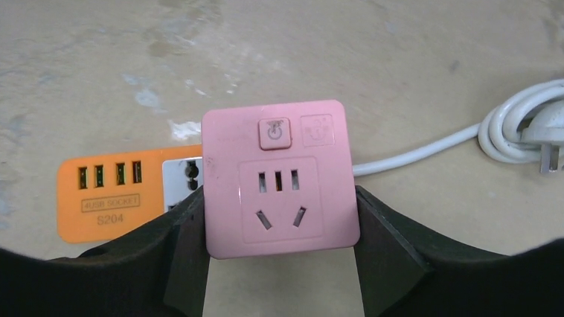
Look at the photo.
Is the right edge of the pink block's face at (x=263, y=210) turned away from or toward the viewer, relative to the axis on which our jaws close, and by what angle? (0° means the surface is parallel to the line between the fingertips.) Away by 1 degree
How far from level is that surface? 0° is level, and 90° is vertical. 1 degree
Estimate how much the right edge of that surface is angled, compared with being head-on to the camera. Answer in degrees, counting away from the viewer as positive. -3
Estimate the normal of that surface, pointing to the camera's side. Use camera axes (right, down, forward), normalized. [0.01, -0.12, -0.99]
